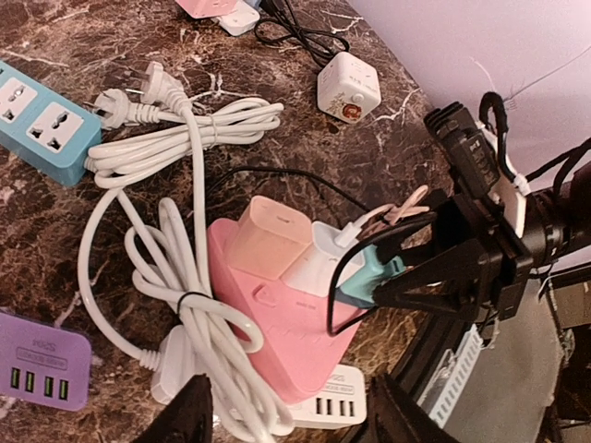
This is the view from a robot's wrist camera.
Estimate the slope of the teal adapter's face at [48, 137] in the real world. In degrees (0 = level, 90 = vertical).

1°.

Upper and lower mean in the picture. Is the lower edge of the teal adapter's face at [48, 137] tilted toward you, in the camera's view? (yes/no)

Yes.

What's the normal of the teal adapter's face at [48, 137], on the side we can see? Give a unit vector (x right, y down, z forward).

x=0.50, y=-0.29, z=-0.82

